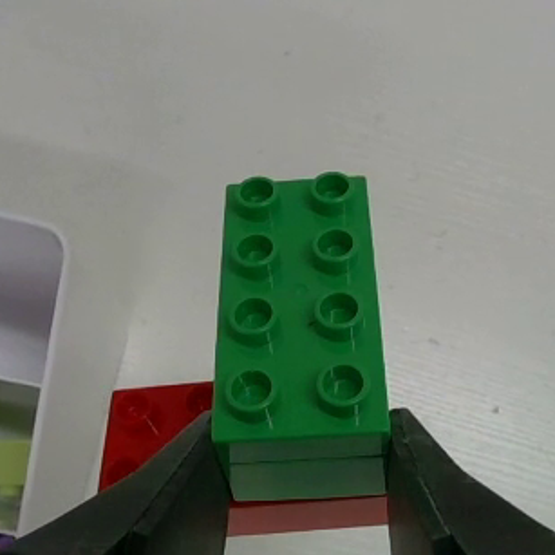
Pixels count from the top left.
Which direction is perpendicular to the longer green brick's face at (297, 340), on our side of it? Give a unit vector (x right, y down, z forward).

x=-0.10, y=-0.55, z=-0.83

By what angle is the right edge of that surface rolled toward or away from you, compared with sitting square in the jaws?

1 degree toward.

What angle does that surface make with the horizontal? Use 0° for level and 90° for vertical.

19 degrees.

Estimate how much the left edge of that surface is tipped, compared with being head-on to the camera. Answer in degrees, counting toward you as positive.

-5

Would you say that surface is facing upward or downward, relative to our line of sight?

Up.

